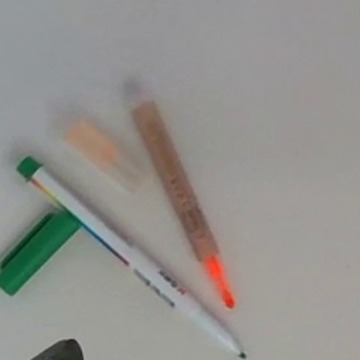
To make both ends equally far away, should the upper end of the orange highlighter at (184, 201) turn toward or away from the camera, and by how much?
Turn it toward the camera by 5°
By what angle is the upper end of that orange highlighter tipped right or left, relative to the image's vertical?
Left by 24°
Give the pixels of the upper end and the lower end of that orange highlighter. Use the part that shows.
(135, 90) and (232, 308)
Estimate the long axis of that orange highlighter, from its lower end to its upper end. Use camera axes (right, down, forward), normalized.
(-0.40, -0.91, 0.12)
